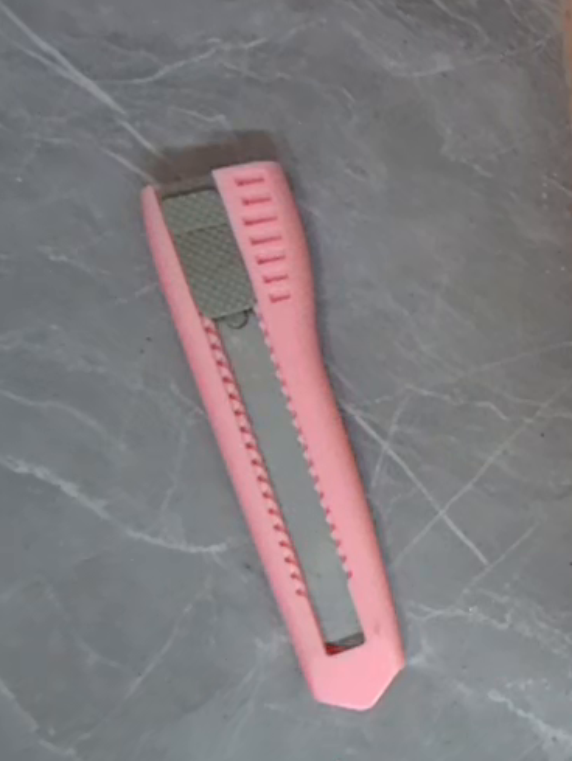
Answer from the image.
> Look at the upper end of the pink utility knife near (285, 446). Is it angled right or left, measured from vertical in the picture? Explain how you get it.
Ends: upper (202, 168); lower (364, 709)
Result: Left
